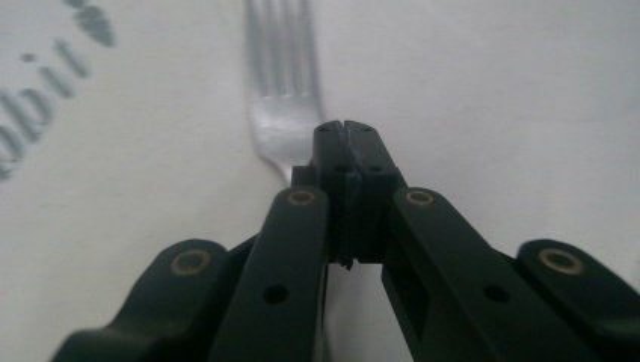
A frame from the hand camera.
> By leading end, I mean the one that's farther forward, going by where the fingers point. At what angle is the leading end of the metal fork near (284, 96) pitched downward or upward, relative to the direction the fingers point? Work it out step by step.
Ends: upper (279, 0); lower (289, 181)
Axis, lower to upper (right, down, forward): [-0.06, -1.00, 0.06]
Fingers: [0.00, -0.30, 0.95]
Result: up by 69°
